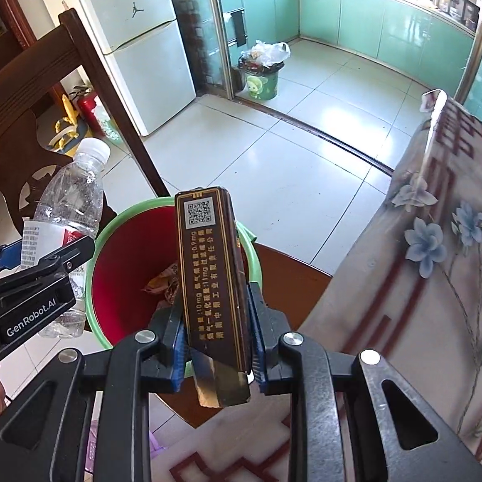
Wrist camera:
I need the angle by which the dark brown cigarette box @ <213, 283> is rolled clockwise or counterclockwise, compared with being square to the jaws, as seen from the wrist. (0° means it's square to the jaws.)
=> CCW by 7°
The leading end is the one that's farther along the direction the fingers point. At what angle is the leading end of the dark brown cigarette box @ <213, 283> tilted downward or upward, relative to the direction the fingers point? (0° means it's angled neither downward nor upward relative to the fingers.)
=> Up by 57°
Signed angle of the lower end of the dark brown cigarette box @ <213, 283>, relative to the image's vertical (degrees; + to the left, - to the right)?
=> -6
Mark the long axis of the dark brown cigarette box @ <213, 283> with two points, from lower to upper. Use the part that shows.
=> <223, 376> and <204, 188>
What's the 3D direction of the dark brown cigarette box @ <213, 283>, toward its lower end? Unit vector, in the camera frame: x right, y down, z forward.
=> (0.13, 0.96, -0.23)
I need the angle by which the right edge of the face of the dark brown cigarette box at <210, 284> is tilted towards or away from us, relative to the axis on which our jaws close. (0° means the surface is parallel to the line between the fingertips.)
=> Towards by 8°
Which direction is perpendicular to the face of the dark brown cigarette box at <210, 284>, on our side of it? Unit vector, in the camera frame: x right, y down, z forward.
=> (-0.06, -0.22, -0.97)
